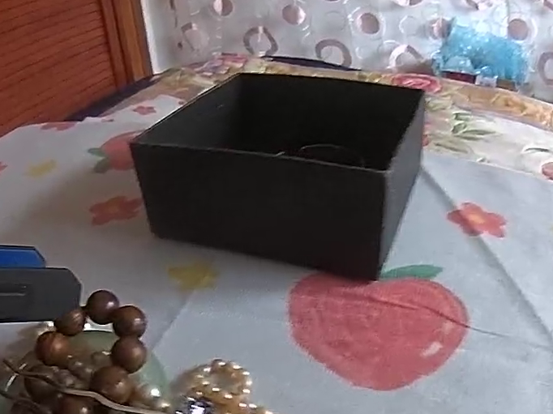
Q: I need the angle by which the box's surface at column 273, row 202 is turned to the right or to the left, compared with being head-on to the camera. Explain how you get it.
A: Normal (right, down, forward): [-0.38, 0.49, -0.79]
Result: 26° left
